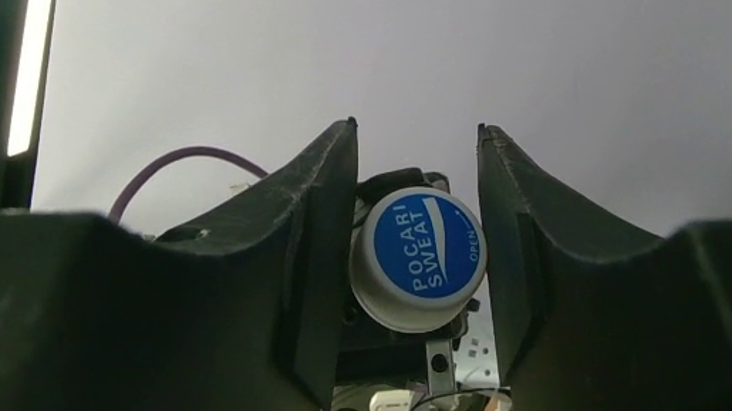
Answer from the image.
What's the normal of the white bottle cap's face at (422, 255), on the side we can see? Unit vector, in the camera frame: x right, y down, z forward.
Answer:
x=0.08, y=-0.43, z=-0.90
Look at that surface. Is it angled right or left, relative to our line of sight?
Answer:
right
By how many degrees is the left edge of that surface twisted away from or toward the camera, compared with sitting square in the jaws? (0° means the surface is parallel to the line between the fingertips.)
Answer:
toward by 9°
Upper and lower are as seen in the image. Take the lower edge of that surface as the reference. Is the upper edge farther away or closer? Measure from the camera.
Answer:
farther away
